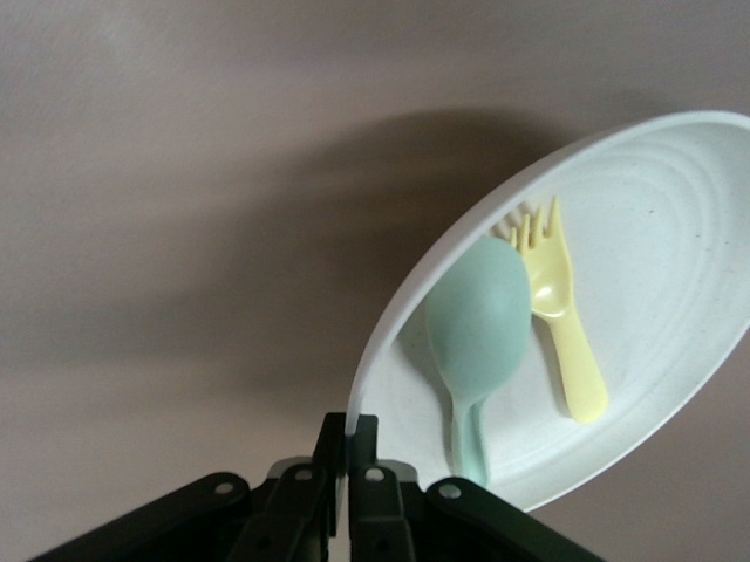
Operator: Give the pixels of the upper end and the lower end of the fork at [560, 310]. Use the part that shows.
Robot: [527, 206] and [594, 421]
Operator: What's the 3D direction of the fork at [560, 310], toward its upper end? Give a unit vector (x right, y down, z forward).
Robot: [-0.42, -0.79, -0.44]
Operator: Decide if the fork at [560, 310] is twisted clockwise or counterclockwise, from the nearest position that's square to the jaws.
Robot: counterclockwise
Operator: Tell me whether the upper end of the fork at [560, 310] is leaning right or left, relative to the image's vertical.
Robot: left
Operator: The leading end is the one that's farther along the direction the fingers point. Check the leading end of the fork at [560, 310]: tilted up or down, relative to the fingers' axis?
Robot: down
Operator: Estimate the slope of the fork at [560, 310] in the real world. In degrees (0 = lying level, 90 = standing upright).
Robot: 7°
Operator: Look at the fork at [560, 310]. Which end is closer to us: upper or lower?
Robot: upper
